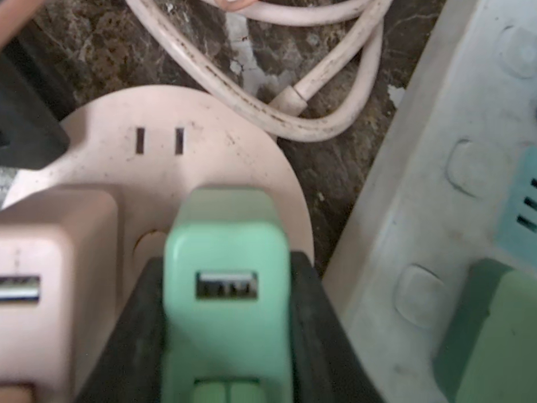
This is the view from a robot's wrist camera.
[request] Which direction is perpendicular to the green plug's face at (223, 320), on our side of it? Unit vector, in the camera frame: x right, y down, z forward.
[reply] [0.13, 0.12, -0.98]
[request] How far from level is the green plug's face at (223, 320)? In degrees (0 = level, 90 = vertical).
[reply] 6 degrees
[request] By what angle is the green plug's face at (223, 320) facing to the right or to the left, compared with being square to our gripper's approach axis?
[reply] 2 degrees to the right
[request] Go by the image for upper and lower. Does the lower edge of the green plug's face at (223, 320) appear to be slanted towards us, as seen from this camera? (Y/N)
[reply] N
